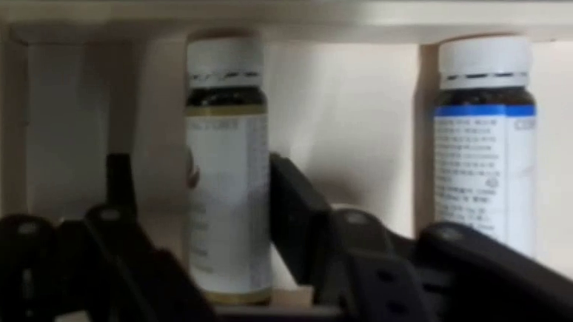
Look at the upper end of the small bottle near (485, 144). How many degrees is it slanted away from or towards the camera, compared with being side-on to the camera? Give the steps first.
Ends: upper (484, 36); lower (485, 252)
Axis, lower to upper (right, down, forward): [0.01, -1.00, -0.03]
Result: 0 deg.
